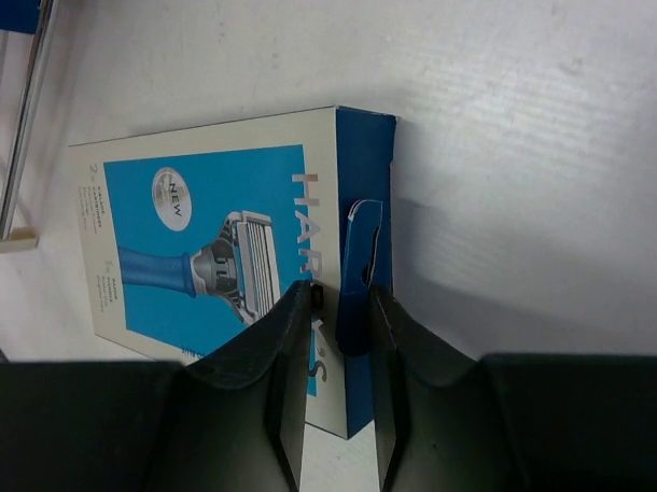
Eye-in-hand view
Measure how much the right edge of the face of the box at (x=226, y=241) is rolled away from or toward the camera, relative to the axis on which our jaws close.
toward the camera by 36°
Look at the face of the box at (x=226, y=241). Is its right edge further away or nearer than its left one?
nearer
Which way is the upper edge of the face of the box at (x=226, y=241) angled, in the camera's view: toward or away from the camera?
toward the camera
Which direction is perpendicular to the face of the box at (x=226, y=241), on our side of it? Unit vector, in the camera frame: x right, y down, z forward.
x=-0.61, y=0.17, z=-0.78
